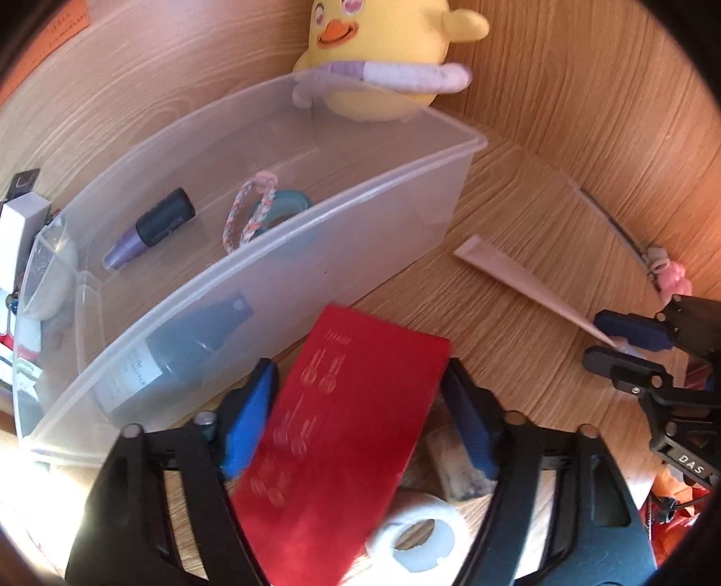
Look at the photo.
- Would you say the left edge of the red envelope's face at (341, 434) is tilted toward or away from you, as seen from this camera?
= Away
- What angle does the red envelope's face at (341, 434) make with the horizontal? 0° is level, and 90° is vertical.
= 7°
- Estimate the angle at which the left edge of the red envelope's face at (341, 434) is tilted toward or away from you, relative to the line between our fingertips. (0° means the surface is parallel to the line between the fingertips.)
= Away by 6°
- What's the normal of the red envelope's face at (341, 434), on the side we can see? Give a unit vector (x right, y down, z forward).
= (-0.08, -0.58, -0.81)
